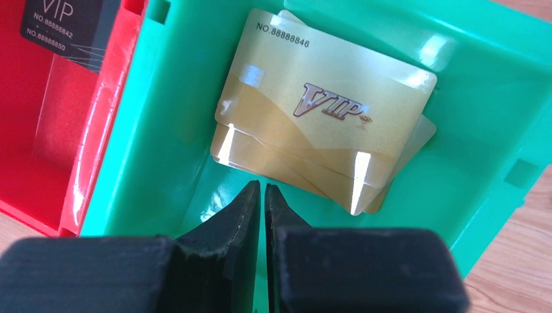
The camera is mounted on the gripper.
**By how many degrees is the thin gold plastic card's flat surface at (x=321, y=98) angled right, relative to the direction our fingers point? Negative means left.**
-13

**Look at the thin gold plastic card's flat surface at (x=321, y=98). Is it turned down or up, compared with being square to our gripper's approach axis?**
Up.

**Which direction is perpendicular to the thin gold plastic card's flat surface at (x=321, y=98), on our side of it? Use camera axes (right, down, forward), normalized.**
(-0.18, 0.19, -0.97)

